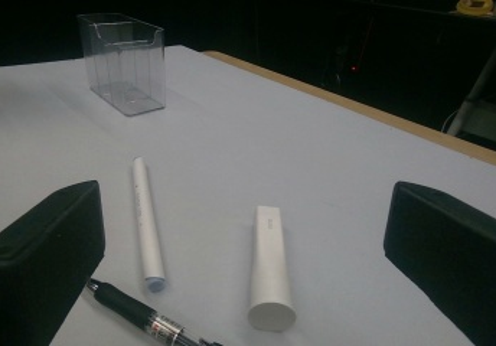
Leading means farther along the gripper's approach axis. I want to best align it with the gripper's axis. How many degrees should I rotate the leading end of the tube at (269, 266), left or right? Turn it 8° left.
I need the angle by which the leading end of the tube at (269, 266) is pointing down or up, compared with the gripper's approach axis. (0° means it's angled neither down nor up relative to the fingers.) 14° up.
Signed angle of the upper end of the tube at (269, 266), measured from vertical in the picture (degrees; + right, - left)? -2
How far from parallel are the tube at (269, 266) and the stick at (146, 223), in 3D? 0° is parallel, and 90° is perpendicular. 22°.
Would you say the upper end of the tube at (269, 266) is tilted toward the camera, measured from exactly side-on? No.
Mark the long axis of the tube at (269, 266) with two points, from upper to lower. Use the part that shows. (267, 206) and (271, 332)
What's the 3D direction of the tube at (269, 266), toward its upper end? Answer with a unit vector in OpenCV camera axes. (0.03, -0.53, 0.85)
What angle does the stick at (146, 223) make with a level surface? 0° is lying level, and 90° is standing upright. 0°.
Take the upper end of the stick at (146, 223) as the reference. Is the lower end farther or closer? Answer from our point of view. Closer.
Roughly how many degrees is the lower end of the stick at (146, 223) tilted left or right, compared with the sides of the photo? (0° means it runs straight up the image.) 7° right.
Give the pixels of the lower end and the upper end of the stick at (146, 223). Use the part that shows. (155, 292) and (138, 157)
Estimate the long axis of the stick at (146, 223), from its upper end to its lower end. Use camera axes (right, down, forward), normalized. (0.34, 0.55, -0.76)
